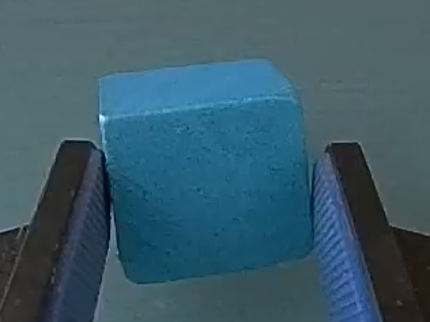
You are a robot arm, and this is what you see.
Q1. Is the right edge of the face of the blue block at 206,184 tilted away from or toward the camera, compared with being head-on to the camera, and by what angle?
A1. 4° away from the camera

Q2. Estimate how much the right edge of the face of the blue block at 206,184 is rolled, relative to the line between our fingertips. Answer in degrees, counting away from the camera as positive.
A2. 4

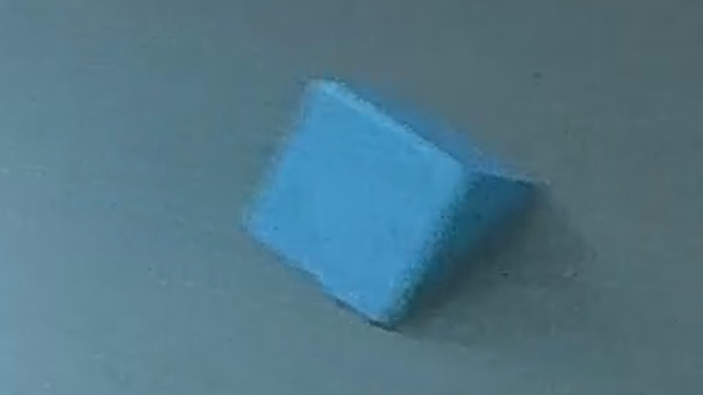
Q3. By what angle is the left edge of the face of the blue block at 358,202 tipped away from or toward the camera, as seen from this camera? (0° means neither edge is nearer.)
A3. 31° away from the camera

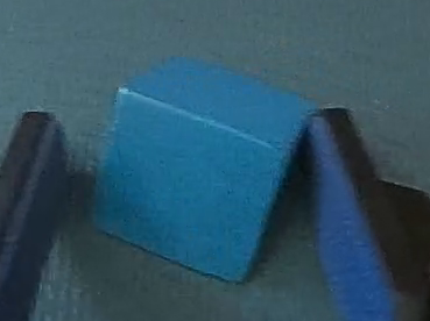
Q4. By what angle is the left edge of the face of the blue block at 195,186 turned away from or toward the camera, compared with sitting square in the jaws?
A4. 19° away from the camera

